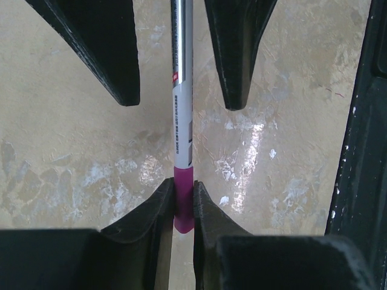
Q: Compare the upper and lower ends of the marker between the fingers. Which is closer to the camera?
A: upper
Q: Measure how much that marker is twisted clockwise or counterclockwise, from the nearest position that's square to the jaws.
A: counterclockwise by 1°
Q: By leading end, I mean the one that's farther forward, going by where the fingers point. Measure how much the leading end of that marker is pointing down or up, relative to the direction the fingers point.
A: up by 59°
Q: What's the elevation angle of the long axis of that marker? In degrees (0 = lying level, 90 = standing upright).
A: 25°
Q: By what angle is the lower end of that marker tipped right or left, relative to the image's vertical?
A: right by 1°
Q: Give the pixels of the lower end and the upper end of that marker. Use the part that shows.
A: (x=185, y=232) and (x=180, y=0)
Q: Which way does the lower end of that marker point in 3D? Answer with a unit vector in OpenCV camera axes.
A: [0.01, 0.96, 0.29]
